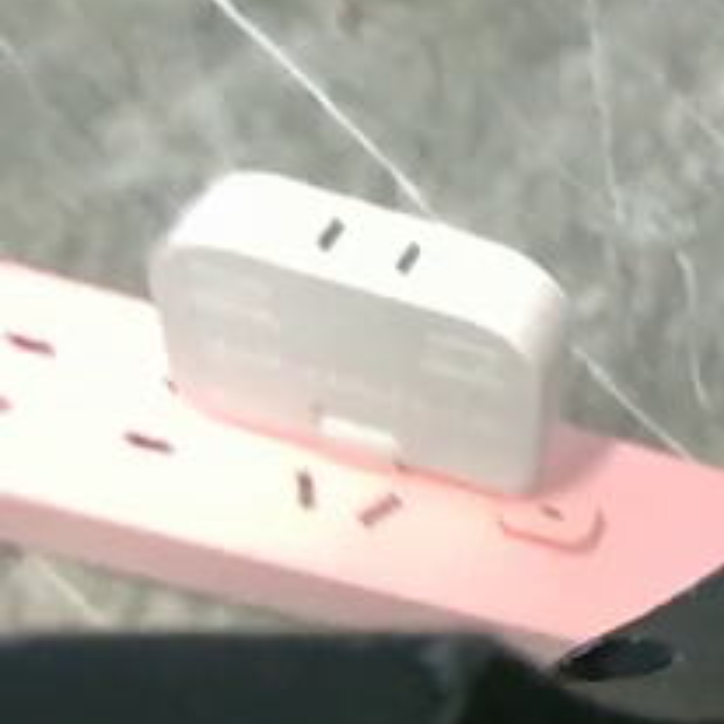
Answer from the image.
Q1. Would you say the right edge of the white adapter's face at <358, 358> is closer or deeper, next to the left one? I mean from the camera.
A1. Closer.

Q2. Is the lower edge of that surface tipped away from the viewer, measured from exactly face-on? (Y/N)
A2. Y

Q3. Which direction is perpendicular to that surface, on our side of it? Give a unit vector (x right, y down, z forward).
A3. x=-0.41, y=0.75, z=-0.51

